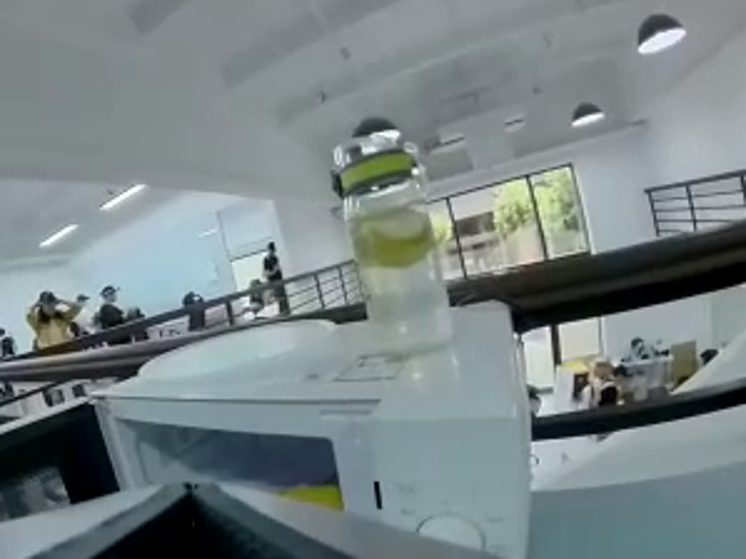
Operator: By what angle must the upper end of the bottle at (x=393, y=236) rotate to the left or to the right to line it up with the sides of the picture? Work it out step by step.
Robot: Ends: upper (x=365, y=122); lower (x=412, y=351)
Result: Turn it right by 12°.
